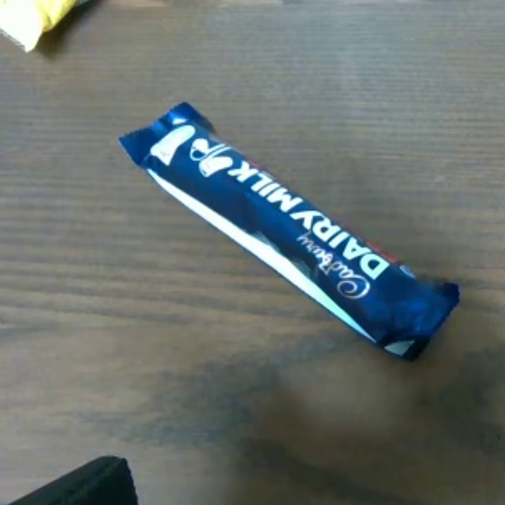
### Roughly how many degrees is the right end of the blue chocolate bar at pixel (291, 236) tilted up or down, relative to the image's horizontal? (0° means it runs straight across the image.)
36° down

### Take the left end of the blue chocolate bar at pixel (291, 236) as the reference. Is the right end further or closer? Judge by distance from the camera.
closer

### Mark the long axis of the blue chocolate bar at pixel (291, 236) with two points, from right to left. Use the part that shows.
(430, 339) and (133, 119)

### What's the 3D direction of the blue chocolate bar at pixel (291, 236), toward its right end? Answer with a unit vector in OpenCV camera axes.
[0.70, 0.55, -0.45]

